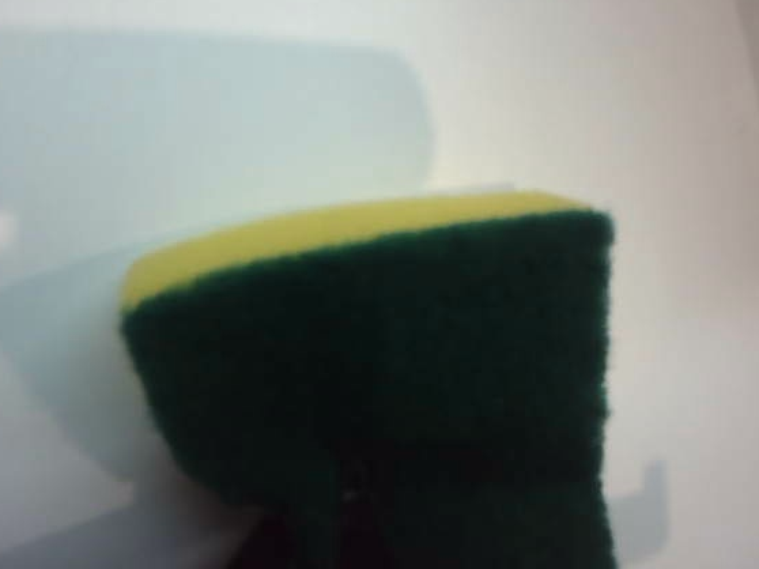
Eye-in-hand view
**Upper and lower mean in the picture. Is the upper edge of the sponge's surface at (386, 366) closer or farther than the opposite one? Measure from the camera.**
closer

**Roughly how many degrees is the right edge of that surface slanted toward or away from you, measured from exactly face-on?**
14 deg away

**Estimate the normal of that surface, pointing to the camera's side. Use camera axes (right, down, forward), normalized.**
[0.22, 0.23, -0.95]

